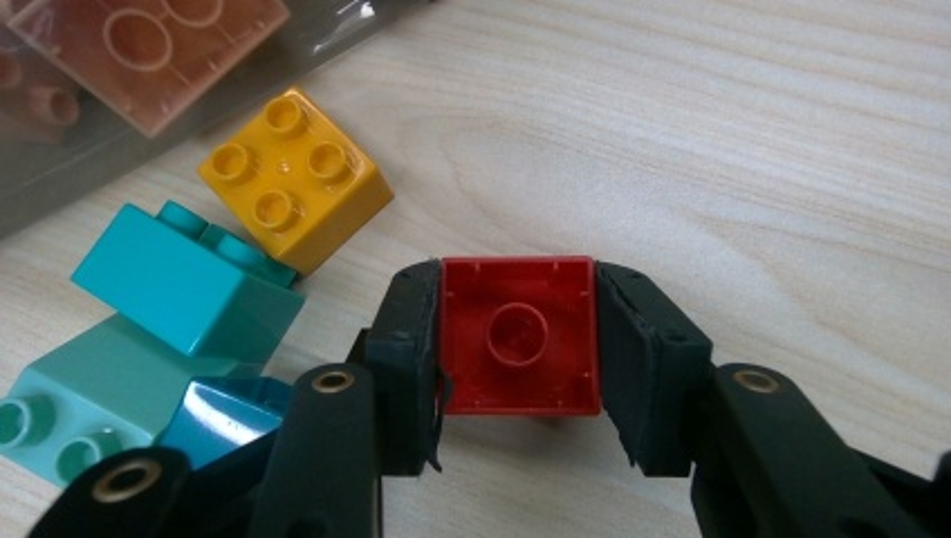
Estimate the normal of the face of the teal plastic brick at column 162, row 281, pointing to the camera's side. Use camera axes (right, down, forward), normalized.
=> [-0.04, -0.20, -0.98]
